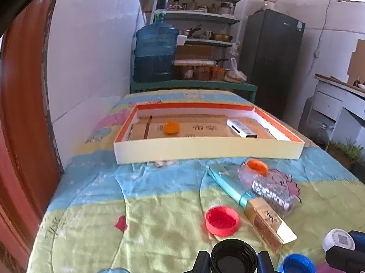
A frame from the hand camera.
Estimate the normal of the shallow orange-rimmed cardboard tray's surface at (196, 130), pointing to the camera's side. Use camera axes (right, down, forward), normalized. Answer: [0.02, -0.94, -0.33]
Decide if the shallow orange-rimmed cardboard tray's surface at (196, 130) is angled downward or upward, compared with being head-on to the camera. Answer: Upward
